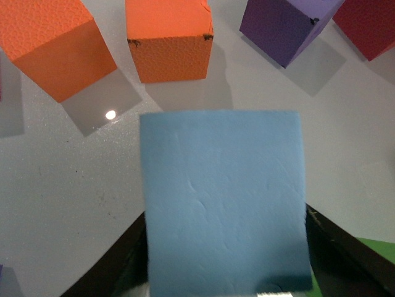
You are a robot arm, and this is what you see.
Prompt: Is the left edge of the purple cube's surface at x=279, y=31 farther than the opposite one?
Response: yep

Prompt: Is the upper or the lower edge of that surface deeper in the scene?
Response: lower

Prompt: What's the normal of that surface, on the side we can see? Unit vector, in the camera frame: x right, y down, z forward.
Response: x=-0.68, y=0.71, z=-0.19

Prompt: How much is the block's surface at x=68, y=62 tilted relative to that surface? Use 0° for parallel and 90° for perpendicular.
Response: 80°

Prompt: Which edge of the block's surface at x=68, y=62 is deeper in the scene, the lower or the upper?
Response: lower

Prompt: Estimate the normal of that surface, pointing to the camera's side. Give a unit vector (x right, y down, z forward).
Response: x=0.60, y=0.79, z=-0.14

